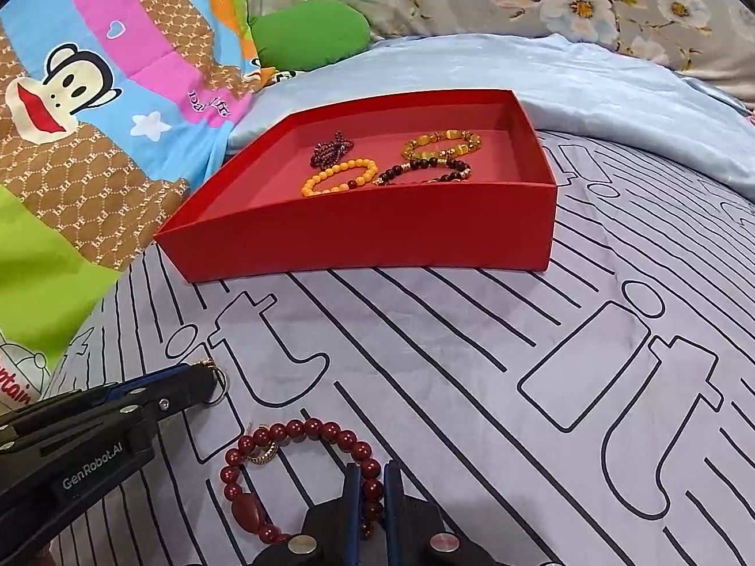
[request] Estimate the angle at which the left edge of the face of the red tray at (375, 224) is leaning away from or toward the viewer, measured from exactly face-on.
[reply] 15 deg away
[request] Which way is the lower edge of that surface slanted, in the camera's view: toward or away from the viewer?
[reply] Away
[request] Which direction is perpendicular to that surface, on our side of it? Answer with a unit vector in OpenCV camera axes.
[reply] [-0.20, 0.70, -0.68]
